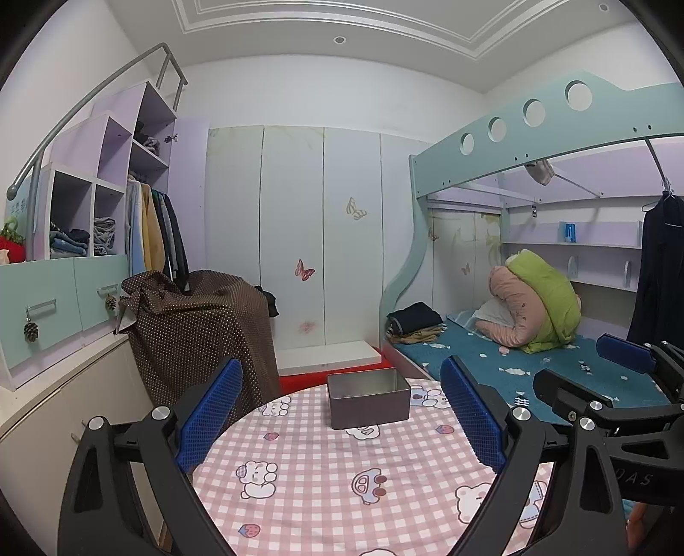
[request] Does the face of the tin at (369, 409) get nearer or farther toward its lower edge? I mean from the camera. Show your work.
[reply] Normal (right, down, forward): (0.11, 0.10, -0.99)
Result: farther
